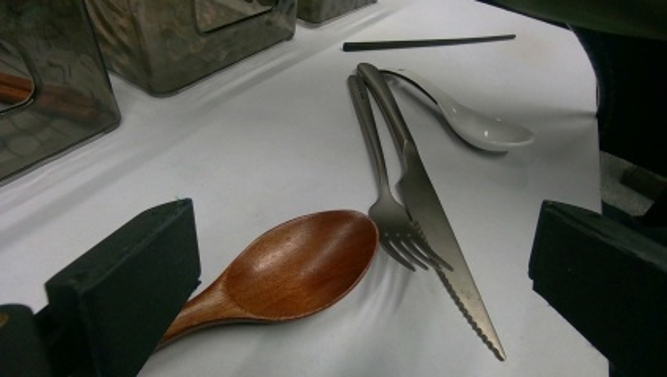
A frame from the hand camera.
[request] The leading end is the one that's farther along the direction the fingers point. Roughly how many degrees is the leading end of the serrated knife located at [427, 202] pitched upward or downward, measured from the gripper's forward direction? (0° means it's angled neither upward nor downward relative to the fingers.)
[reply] up by 32 degrees
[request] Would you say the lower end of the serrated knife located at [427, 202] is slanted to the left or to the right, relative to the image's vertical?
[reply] right
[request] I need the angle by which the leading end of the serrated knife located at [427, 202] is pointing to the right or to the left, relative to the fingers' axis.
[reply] left by 9 degrees
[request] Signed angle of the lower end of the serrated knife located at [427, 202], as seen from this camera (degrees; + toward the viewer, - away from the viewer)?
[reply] 42
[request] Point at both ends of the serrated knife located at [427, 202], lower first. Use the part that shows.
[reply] [491, 363] and [369, 59]
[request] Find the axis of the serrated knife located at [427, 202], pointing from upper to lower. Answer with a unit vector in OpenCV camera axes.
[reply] (0.13, 0.75, -0.65)
